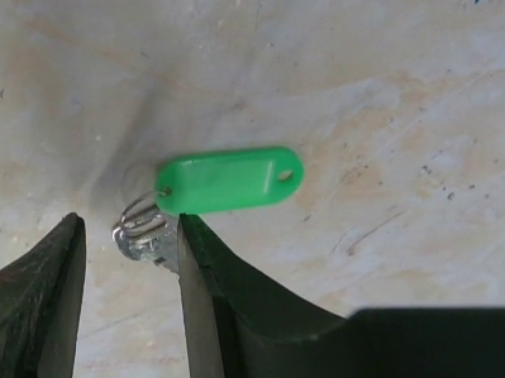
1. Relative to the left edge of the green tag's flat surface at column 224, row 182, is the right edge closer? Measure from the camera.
No.
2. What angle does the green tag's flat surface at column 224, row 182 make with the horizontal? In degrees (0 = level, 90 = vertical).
6°.
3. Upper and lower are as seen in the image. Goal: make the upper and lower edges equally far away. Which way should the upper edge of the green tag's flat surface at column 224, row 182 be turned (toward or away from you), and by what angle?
Turn it 36° away from me.
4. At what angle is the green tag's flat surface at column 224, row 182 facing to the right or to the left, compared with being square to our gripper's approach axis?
8° right.
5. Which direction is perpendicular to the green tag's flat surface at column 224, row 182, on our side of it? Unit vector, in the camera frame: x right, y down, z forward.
x=0.30, y=0.57, z=-0.76
